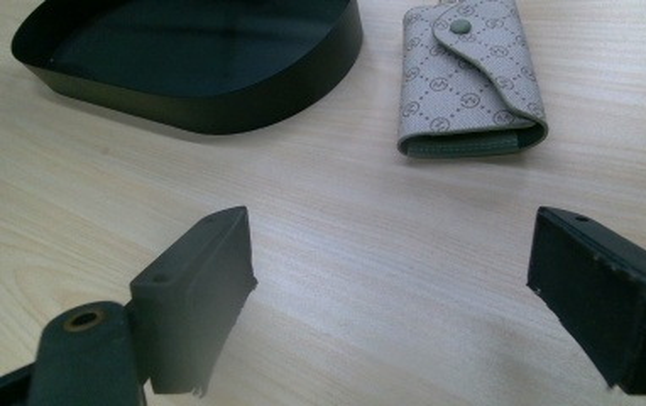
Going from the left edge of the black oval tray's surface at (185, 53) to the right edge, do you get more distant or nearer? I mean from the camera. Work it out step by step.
Normal (right, down, forward): (-0.29, -0.52, -0.80)
Result: nearer
